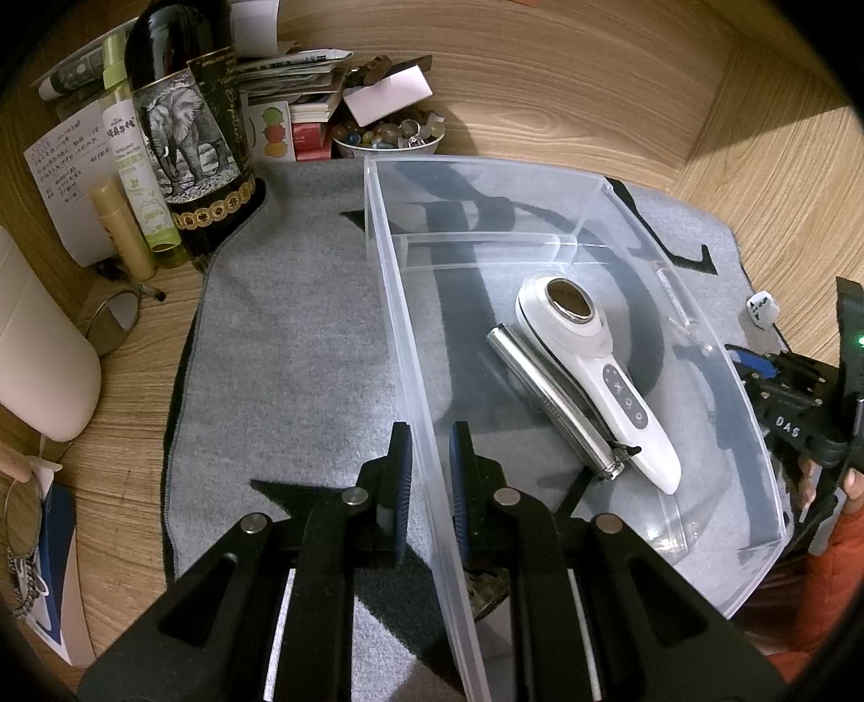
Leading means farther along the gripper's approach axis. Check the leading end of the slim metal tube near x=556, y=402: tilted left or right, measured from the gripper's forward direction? Left
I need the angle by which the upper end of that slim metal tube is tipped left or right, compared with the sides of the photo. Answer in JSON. {"direction": "left", "degrees": 39}
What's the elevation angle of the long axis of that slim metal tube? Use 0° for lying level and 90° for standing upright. 1 degree
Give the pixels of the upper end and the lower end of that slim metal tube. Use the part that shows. x=493, y=328 and x=615, y=477
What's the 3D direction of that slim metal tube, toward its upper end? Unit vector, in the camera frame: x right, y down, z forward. (-0.56, -0.73, 0.39)
